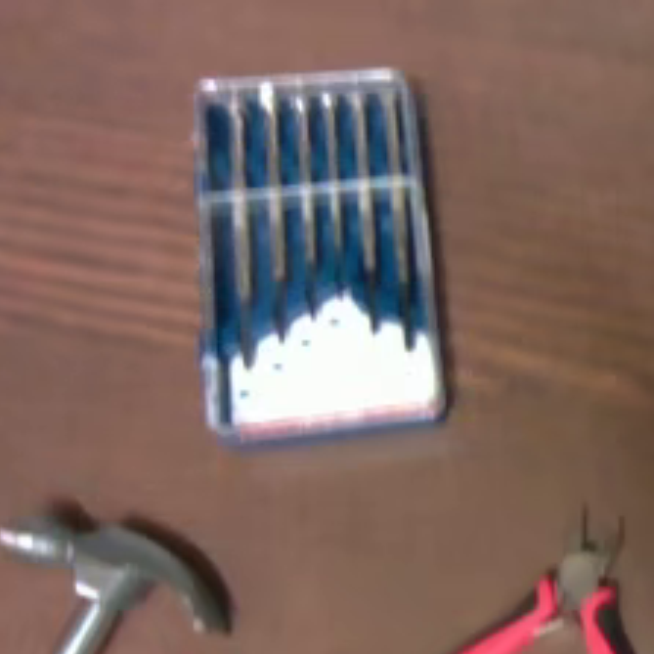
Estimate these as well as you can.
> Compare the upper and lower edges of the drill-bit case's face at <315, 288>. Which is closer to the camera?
The lower edge.
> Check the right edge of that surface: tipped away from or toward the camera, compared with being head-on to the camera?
Toward the camera.
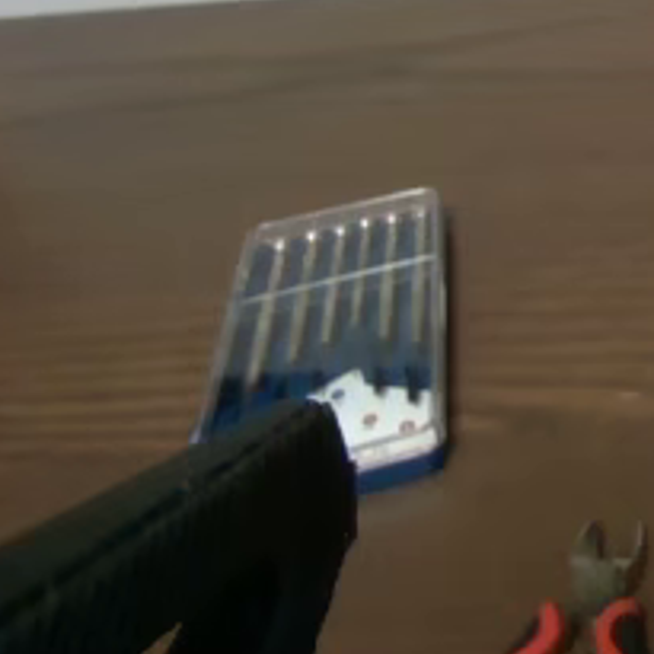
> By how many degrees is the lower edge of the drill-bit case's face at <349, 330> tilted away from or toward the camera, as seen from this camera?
47° toward the camera.
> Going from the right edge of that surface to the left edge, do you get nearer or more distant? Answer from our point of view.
More distant.
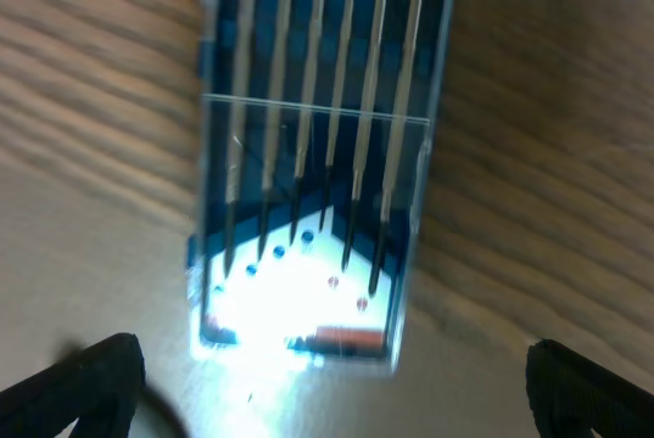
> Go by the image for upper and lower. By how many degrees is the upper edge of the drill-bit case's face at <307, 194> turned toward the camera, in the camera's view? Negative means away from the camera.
10
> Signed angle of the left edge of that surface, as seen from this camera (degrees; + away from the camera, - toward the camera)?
5
